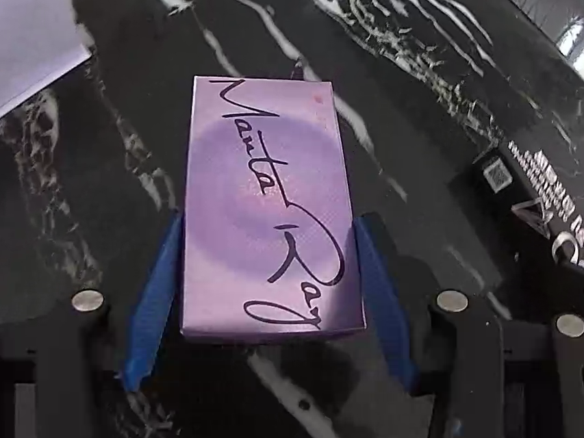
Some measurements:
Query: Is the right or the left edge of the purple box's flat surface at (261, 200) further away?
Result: right
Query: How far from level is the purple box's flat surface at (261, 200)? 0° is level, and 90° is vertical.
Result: 3°
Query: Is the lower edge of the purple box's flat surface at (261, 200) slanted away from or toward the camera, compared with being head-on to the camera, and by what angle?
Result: 23° toward
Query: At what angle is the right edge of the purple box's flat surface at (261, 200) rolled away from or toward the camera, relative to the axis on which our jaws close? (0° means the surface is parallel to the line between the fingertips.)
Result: 8° away
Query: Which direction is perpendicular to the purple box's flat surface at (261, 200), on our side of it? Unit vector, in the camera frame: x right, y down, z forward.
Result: [0.20, -0.36, -0.91]
